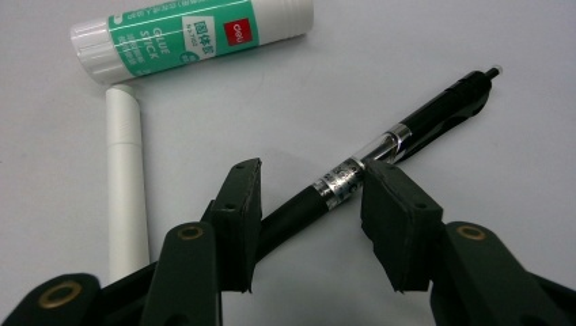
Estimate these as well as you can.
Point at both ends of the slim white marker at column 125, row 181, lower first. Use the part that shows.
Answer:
column 130, row 278 and column 121, row 85
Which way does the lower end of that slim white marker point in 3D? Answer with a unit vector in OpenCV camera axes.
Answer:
x=0.21, y=0.93, z=-0.30
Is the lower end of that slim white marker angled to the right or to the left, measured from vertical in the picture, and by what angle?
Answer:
Right by 3°.
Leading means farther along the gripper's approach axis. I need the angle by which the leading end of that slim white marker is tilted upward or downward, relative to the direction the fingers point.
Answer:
Up by 54°.
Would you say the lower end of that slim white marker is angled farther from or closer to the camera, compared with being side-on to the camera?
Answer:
Closer.
